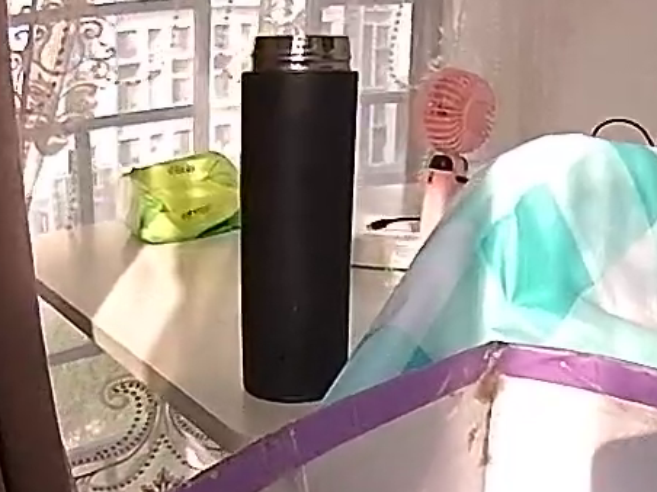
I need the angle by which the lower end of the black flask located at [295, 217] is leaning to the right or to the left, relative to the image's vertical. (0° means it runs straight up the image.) to the left by 1 degree
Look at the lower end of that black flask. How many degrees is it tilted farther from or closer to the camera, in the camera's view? farther from the camera by 10 degrees
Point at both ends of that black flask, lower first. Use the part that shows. [293, 401] and [302, 35]
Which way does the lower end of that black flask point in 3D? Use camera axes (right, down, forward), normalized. [-0.02, 0.98, 0.20]
